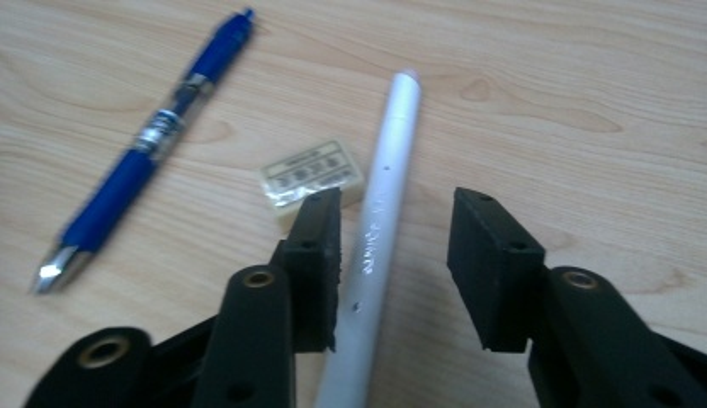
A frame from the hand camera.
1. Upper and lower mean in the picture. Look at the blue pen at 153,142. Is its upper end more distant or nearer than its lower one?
more distant
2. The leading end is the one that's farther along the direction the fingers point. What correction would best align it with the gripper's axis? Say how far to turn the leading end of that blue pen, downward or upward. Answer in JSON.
{"turn": "down", "degrees": 42}
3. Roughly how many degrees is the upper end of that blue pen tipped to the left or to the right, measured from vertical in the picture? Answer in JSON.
{"direction": "right", "degrees": 37}
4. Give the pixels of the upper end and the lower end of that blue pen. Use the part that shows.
251,11 and 40,294
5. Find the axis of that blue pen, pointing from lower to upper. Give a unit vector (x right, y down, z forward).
[0.30, -0.83, 0.47]
